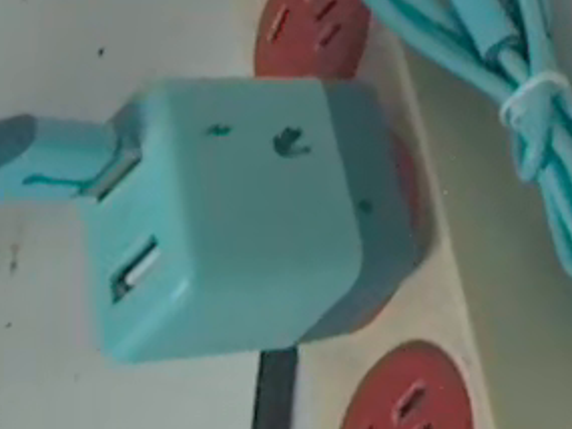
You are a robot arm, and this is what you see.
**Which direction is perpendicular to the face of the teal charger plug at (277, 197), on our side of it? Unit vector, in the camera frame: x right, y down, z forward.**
(0.52, -0.47, -0.71)

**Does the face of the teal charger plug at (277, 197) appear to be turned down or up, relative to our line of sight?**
up

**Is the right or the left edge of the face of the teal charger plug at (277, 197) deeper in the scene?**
right

